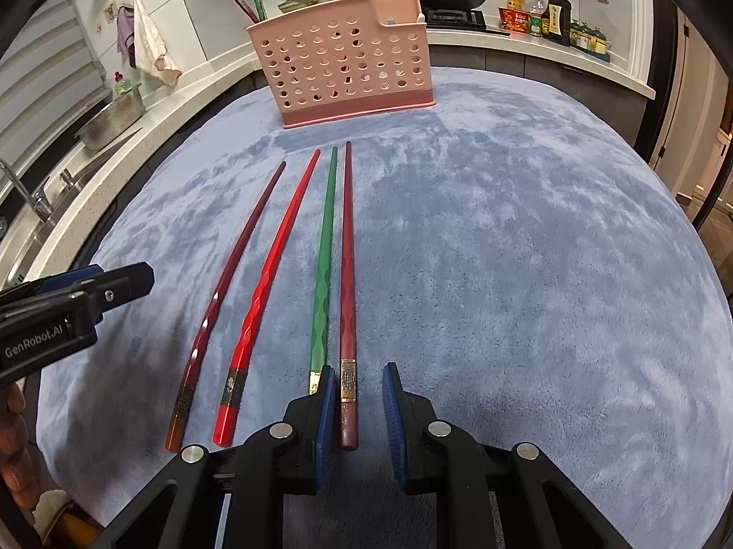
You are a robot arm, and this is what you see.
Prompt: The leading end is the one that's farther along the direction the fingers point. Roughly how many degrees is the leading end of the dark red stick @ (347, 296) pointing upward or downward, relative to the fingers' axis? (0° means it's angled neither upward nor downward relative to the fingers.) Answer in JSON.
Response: {"direction": "up", "degrees": 43}

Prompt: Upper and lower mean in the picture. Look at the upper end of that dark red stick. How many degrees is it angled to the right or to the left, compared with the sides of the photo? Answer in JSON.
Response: {"direction": "none", "degrees": 0}

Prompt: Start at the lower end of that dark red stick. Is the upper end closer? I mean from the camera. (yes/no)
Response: no

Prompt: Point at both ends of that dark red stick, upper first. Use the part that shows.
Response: (348, 142) and (349, 450)

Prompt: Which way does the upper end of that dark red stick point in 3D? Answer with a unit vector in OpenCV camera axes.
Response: (-0.04, -0.79, 0.61)

